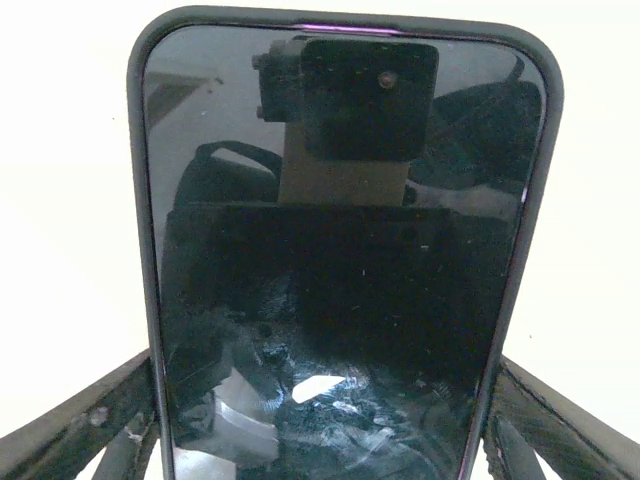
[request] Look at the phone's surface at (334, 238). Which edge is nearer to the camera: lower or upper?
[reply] Upper
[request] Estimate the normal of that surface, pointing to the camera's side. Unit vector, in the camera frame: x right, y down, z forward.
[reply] (-0.03, 0.30, -0.96)
